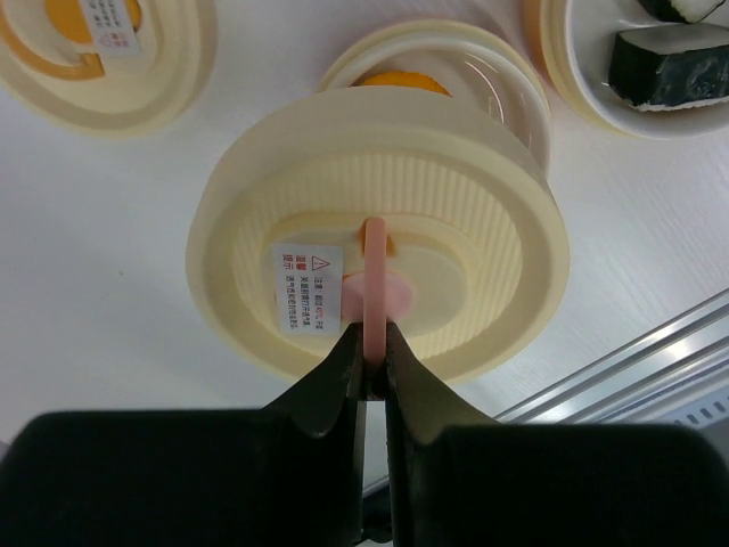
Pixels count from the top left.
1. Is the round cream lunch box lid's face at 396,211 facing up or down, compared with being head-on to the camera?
Down.
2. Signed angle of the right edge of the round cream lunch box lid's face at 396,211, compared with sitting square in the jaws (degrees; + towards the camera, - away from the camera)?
0
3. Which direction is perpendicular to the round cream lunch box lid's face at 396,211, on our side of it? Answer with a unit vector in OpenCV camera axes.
(-0.02, 0.71, -0.71)
